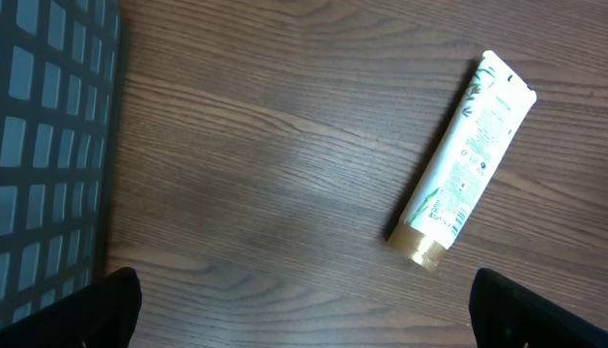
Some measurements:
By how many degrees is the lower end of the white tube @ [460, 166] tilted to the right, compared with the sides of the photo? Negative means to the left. -27
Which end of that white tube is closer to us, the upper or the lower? Lower.
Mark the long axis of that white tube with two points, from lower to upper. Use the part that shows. [413, 260] and [515, 57]
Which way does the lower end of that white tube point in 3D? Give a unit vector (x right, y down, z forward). [-0.49, 0.87, -0.11]
